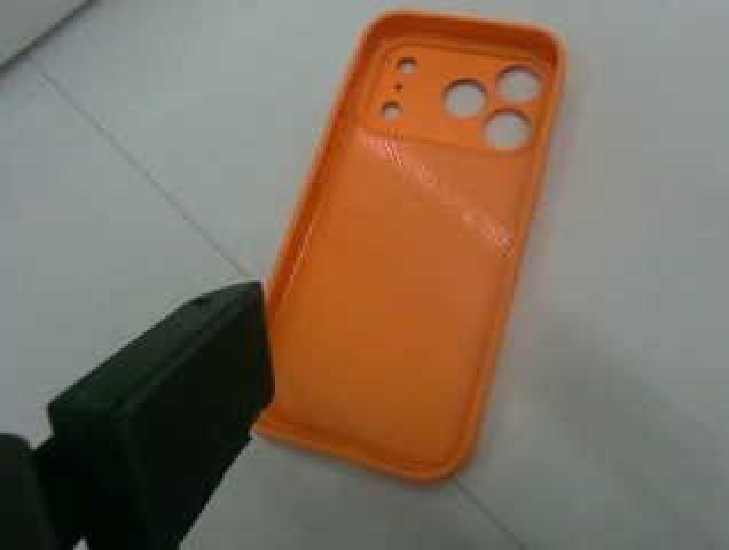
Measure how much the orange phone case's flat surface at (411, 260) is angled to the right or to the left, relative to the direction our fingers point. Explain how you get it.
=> Normal (right, down, forward): (-0.29, -0.30, -0.91)
Fingers: (0.19, -0.31, 0.93)
Result: 7 degrees left
